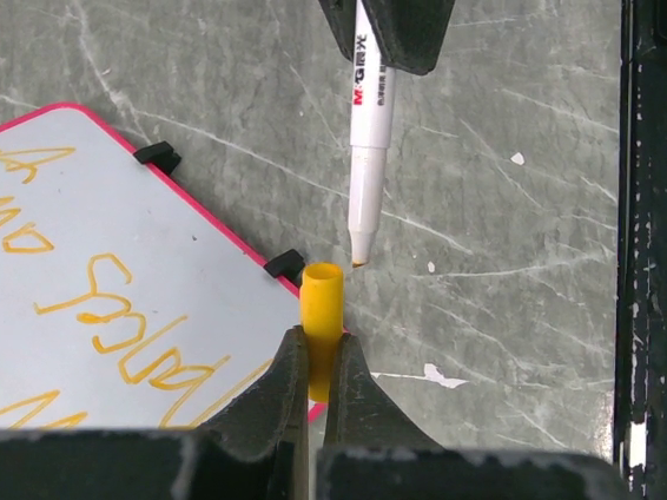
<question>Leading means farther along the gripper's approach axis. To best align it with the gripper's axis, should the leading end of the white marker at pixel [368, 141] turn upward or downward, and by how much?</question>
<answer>turn it 60° downward</answer>
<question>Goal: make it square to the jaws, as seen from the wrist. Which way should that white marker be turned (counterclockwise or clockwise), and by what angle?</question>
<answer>turn it 1° counterclockwise</answer>
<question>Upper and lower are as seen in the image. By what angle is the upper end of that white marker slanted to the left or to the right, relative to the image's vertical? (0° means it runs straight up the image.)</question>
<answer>2° to the right</answer>
